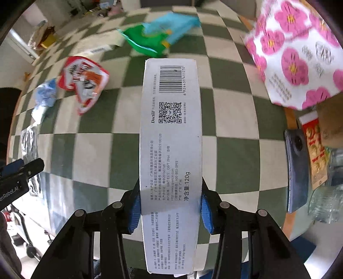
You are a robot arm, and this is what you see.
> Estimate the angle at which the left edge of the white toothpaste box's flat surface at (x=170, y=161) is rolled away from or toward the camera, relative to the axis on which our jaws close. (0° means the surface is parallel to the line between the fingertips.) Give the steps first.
Normal (right, down, forward): x=0.02, y=-0.13, z=-0.99
Line between the fingertips: x=1.00, y=0.00, z=0.01
Result: 1° toward the camera.
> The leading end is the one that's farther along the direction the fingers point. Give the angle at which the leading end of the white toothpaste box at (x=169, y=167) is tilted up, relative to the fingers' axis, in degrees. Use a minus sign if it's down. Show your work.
Ends: upper (x=171, y=58); lower (x=168, y=275)
Axis, lower to upper (right, down, forward): x=0.01, y=-0.99, z=0.14
Fingers: x=-0.01, y=-0.20, z=0.98
Result: 70
